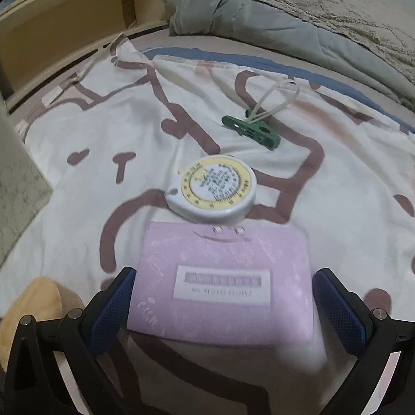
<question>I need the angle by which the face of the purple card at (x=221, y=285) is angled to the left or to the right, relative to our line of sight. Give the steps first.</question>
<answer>Normal (right, down, forward): x=-0.07, y=-0.55, z=-0.83
Result: 1 degree left</answer>
